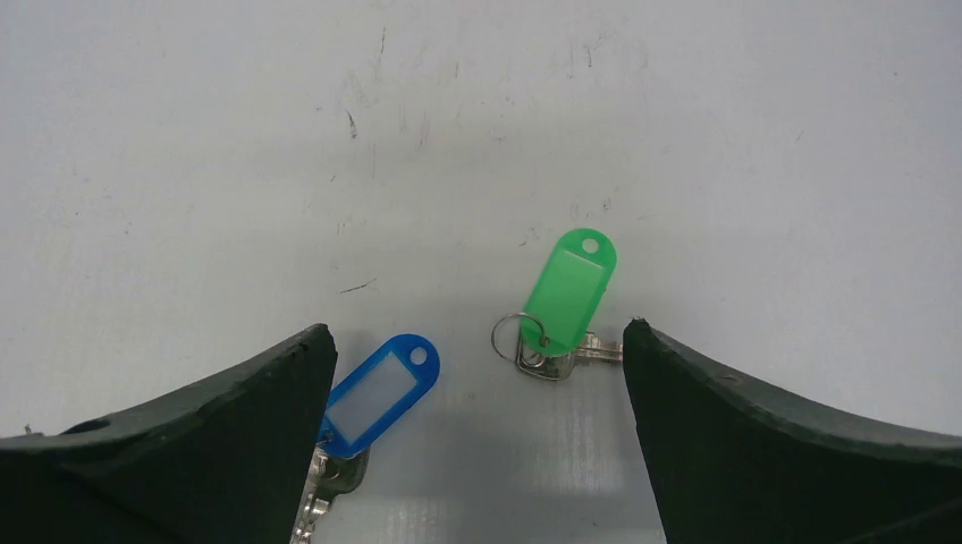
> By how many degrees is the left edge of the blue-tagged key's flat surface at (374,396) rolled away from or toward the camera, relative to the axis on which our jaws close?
3 deg away
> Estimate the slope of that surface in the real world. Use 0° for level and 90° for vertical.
2 deg
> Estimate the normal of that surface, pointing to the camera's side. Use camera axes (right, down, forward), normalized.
x=-0.07, y=-0.34, z=-0.94
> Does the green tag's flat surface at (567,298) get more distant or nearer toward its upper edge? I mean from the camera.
more distant
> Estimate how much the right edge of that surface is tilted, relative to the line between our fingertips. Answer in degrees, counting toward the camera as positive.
7
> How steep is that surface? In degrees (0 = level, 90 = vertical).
4 deg
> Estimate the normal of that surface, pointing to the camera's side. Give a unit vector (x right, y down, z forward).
x=-0.13, y=-0.34, z=-0.93
